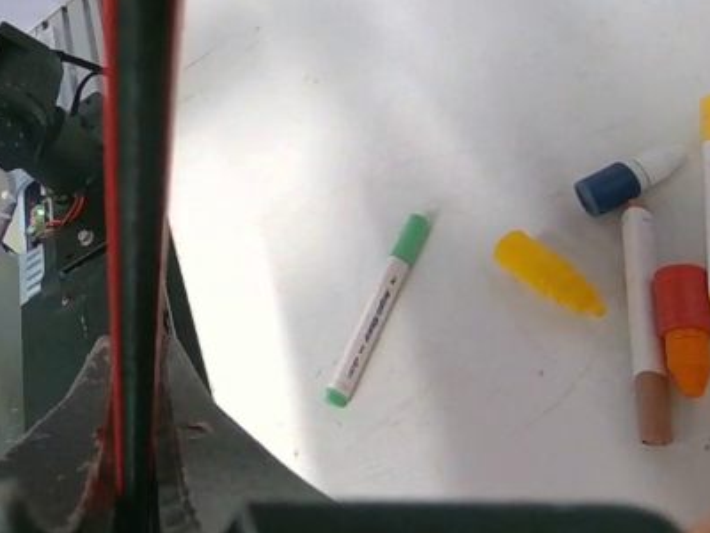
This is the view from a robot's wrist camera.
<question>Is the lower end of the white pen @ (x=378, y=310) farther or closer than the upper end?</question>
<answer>closer</answer>
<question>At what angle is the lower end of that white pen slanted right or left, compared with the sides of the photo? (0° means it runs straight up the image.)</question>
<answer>left by 25 degrees</answer>
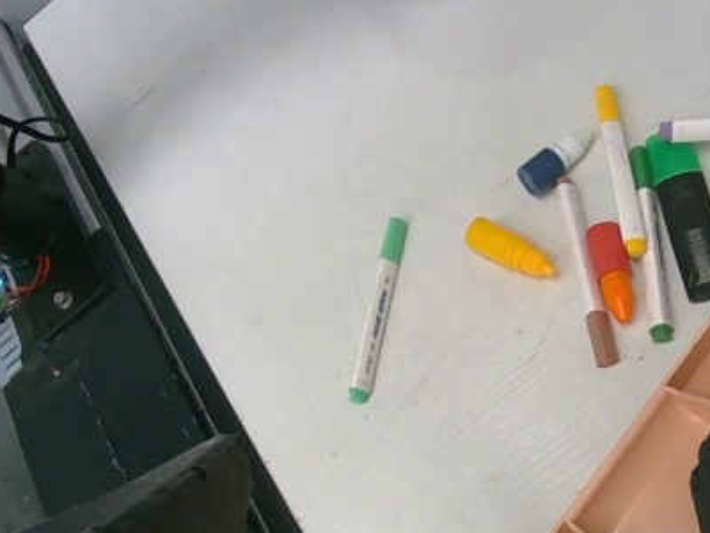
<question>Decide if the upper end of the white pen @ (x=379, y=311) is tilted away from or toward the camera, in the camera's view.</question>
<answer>away from the camera</answer>
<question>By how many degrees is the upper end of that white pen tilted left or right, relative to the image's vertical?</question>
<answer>right by 12 degrees</answer>
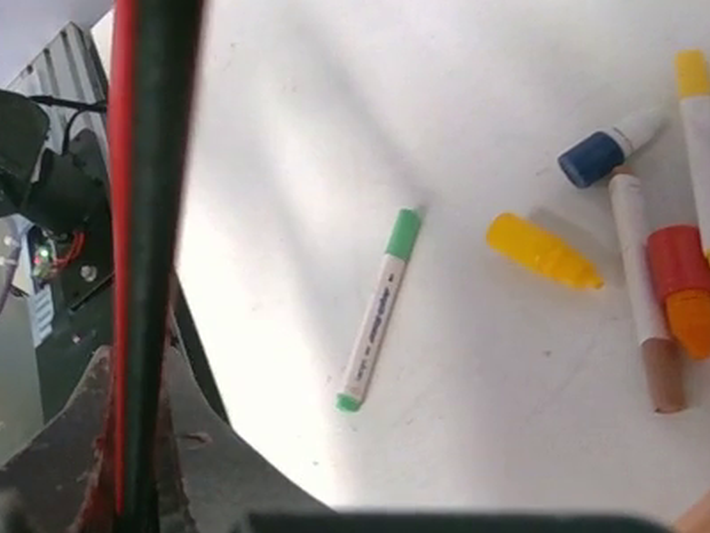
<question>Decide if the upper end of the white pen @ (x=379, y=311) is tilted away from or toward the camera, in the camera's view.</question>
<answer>away from the camera</answer>
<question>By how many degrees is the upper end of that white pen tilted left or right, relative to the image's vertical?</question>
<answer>right by 18 degrees</answer>
